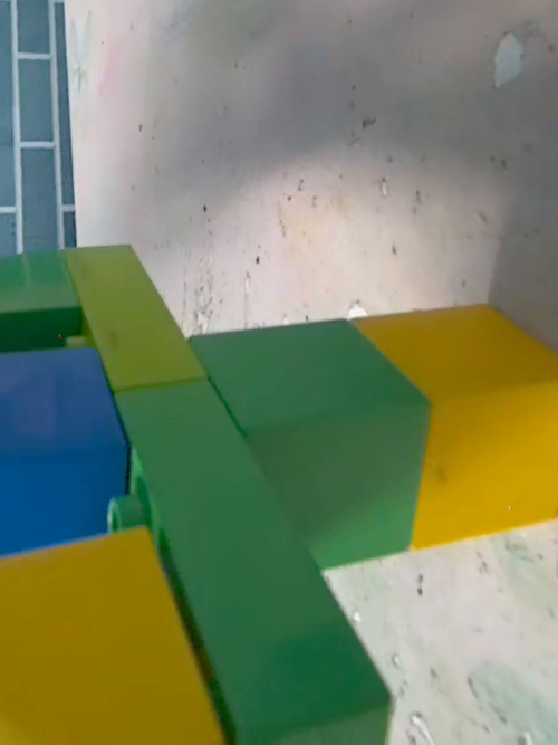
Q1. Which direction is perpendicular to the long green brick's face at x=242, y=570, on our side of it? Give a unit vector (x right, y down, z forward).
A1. [0.08, -0.86, -0.50]

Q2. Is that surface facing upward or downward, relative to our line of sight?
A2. Up.

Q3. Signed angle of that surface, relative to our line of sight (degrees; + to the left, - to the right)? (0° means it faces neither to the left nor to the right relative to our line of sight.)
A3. -6

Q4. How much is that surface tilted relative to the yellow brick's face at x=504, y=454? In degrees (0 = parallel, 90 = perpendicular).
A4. 88°.

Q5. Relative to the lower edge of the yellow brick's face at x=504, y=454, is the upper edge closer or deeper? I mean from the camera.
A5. Closer.

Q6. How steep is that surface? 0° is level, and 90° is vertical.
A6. 89°.

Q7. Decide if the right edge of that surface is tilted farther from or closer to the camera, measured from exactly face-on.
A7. Farther.

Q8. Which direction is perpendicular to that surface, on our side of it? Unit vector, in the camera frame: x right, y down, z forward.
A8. [0.39, 0.51, -0.77]

